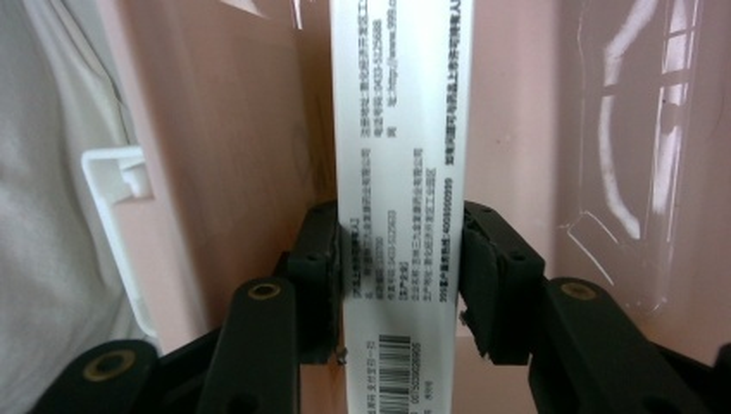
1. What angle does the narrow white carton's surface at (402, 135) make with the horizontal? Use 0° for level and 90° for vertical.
7°
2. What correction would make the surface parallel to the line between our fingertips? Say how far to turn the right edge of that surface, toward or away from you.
Turn it away from me by 2°
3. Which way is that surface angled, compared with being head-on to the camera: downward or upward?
Downward
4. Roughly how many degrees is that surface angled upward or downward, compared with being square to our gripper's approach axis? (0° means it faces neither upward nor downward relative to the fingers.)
Downward by 1°
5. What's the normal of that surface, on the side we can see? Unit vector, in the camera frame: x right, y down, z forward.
[-0.03, 0.32, -0.95]
